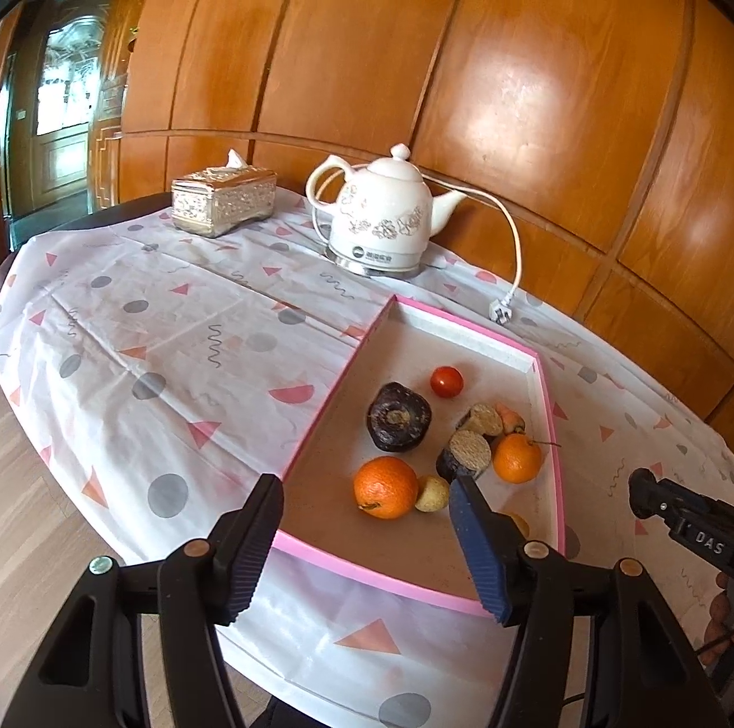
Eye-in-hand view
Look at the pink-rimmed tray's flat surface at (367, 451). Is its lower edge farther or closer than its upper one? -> closer
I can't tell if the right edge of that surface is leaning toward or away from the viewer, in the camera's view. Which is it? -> away from the viewer
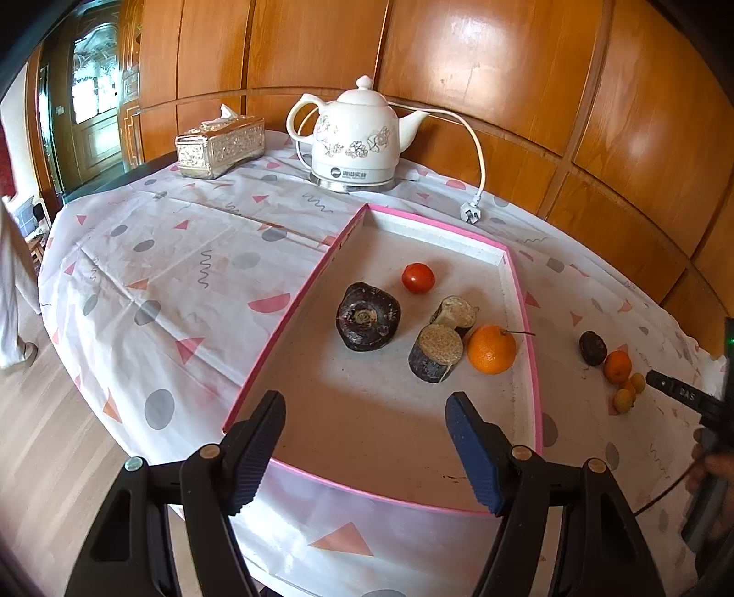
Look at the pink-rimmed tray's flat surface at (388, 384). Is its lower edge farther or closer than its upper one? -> closer
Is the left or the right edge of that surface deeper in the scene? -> the right edge
